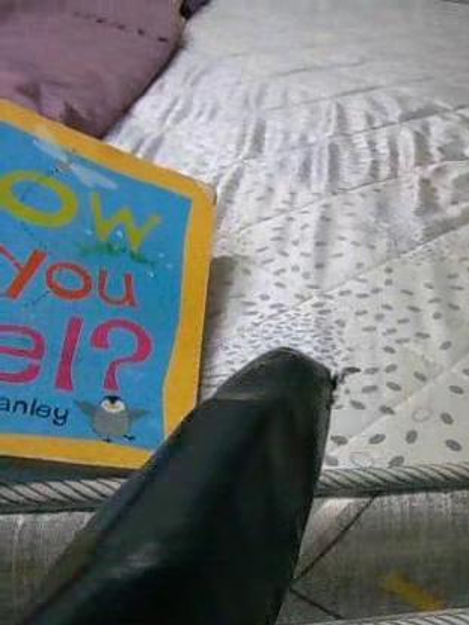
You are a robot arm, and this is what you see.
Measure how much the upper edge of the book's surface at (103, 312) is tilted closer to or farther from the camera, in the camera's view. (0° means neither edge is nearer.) farther by 36°
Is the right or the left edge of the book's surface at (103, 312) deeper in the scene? right
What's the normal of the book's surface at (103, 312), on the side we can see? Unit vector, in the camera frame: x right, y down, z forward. [0.38, -0.57, -0.73]
